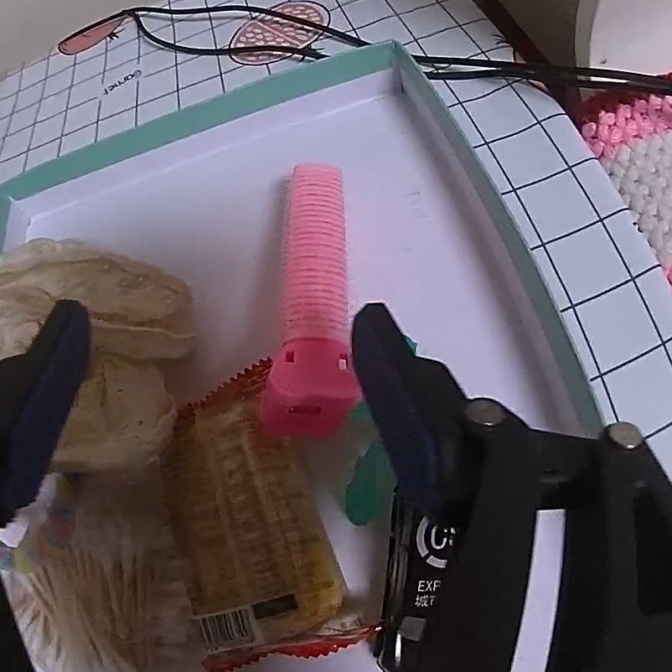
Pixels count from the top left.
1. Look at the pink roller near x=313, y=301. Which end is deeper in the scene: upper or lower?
the upper end
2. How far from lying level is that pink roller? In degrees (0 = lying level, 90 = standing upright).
9°
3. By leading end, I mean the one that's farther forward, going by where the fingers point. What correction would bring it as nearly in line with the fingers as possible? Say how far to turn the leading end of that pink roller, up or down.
turn it down by 27°
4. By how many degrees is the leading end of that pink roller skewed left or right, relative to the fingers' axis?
right by 9°
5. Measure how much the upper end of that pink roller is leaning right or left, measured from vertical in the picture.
right by 1°
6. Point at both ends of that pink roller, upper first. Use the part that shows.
x=313, y=164 and x=308, y=437
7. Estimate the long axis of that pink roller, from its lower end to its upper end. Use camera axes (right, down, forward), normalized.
(-0.02, -0.86, 0.51)
